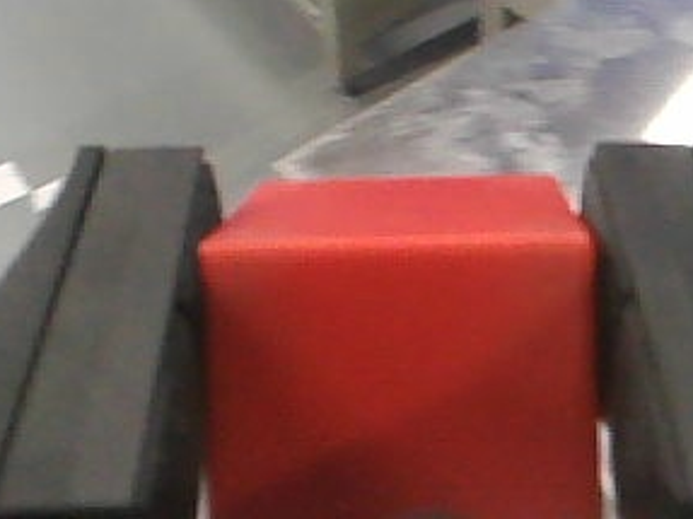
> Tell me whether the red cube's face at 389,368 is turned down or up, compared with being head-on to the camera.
down
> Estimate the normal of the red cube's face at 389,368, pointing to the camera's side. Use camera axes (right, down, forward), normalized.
(-0.02, 0.47, -0.88)
